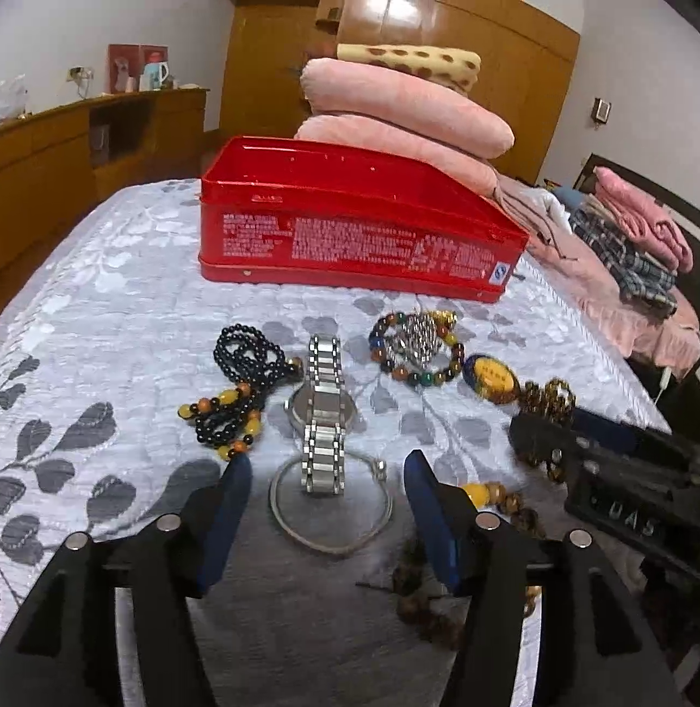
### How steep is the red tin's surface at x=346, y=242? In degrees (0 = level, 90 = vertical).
89 degrees

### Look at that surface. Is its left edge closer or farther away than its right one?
closer

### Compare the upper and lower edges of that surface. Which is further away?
lower

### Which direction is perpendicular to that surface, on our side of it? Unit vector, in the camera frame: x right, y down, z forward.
(0.20, 0.69, -0.69)

